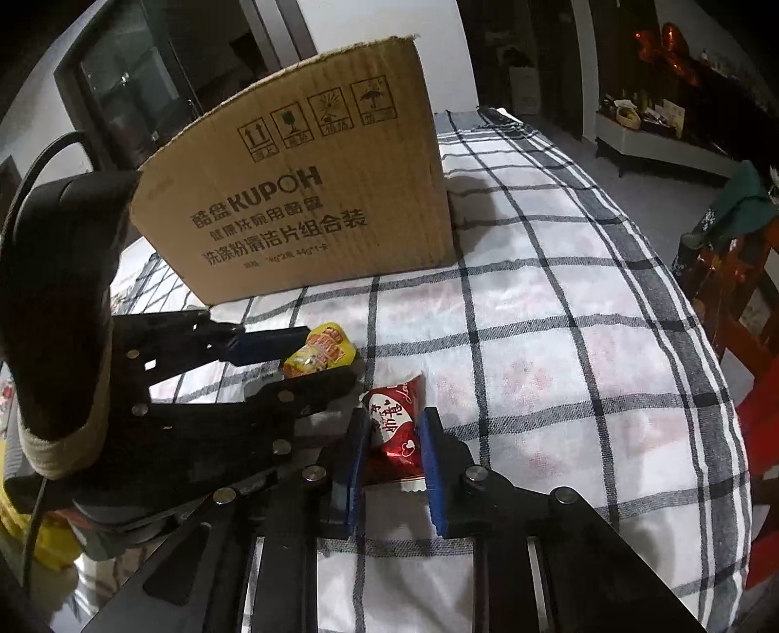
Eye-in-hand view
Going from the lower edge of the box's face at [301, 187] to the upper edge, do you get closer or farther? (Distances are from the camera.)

closer

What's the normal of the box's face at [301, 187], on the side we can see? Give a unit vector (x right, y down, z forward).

x=-0.06, y=0.81, z=-0.59

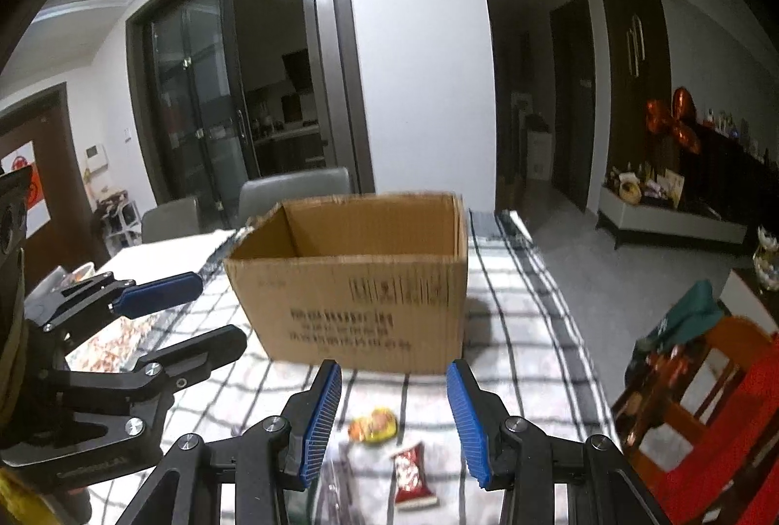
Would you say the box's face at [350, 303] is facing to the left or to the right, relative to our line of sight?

to the left

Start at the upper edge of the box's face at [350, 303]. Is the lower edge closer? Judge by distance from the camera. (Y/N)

N

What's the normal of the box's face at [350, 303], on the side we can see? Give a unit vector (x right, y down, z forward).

x=-0.17, y=0.56, z=-0.81

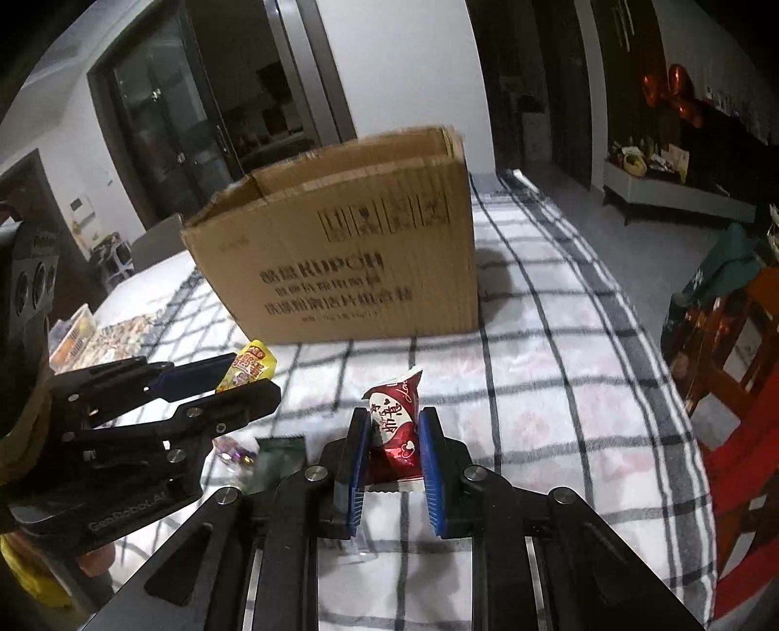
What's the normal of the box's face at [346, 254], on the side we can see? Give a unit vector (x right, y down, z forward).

x=-0.12, y=0.71, z=-0.69

